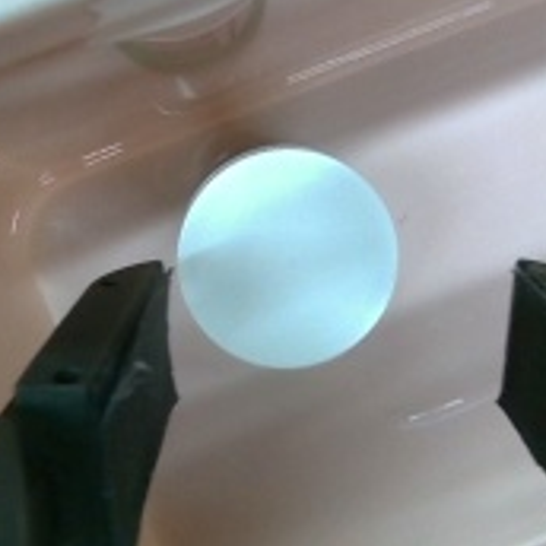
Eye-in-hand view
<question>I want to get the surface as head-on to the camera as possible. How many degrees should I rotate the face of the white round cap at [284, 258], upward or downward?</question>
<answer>Turn it 6° upward</answer>
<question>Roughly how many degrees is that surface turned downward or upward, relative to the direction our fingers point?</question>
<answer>11° upward</answer>
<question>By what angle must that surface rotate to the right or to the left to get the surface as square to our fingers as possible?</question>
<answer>Turn it 3° to the left</answer>
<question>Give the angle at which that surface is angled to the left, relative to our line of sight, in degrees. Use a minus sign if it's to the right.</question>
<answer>-4</answer>
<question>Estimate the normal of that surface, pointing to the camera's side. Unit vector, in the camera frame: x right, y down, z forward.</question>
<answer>[0.05, 0.13, -0.99]</answer>
